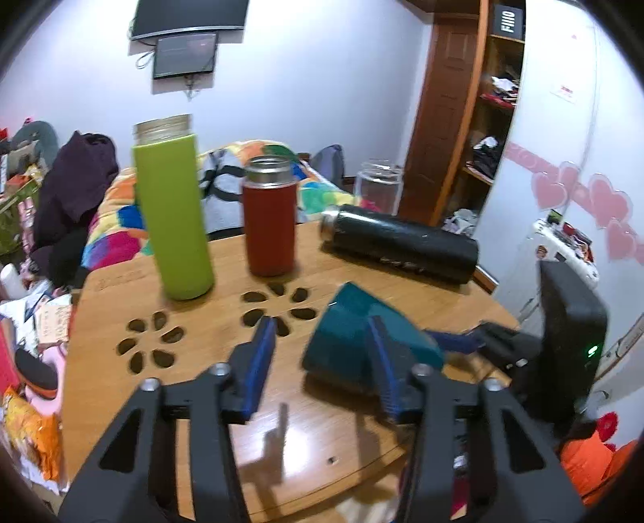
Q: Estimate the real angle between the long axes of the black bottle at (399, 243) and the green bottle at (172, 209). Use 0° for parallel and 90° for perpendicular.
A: 89°
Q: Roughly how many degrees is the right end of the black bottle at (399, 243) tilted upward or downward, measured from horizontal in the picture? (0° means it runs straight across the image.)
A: 16° down
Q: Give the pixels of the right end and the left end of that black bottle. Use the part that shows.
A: (476, 266) and (320, 222)
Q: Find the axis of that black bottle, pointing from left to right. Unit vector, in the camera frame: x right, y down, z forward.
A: x=0.94, y=0.27, z=-0.21
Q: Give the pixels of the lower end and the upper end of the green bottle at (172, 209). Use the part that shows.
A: (194, 299) and (164, 117)
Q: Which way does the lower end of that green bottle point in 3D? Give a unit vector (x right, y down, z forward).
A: x=-0.09, y=0.82, z=0.56
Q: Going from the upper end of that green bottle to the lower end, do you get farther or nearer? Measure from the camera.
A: farther
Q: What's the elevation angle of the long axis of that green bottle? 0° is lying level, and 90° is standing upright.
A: 89°
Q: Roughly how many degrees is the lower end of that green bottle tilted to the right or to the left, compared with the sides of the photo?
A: 9° right
